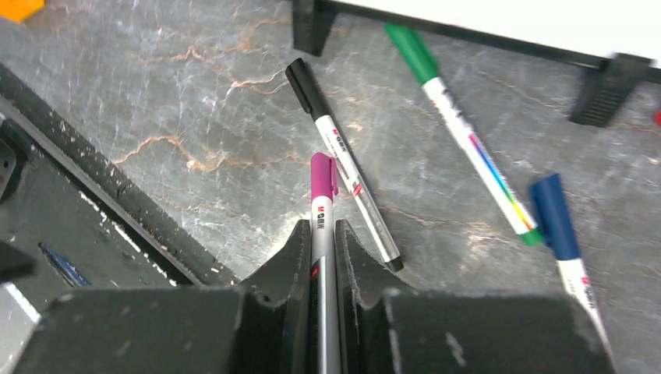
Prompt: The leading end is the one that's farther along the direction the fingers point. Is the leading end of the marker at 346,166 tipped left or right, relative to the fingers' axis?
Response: Left.

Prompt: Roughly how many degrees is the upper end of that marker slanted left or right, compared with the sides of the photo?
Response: 27 deg left.

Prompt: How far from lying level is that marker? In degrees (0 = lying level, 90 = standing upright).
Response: 2 deg.

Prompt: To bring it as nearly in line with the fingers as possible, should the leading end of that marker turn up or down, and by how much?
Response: Turn it 32 deg down.

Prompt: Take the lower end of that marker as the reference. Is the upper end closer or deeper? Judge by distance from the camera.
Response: Deeper.

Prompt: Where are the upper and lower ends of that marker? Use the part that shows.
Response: 293,61 and 399,270

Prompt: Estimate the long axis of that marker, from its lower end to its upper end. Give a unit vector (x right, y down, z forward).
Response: [-0.44, -0.89, 0.11]

